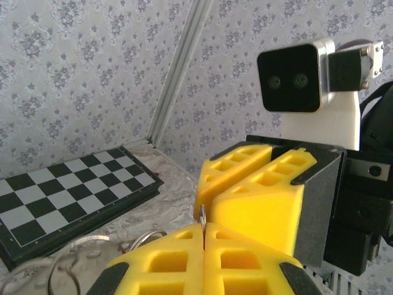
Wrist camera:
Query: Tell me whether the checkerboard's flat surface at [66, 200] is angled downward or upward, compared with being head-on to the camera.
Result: up
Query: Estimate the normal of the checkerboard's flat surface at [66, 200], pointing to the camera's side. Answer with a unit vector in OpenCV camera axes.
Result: x=0.38, y=-0.79, z=-0.48
